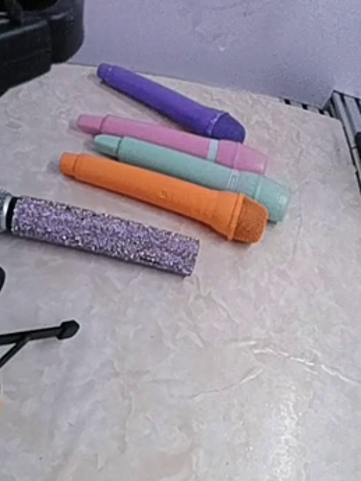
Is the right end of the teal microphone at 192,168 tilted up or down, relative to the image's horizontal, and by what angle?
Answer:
17 degrees down
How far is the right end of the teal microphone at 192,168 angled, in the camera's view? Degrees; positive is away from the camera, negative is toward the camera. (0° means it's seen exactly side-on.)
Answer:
-13
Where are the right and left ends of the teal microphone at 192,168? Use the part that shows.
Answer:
289,200 and 94,141
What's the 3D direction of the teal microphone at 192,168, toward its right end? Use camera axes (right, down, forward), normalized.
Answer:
[0.93, 0.31, -0.20]
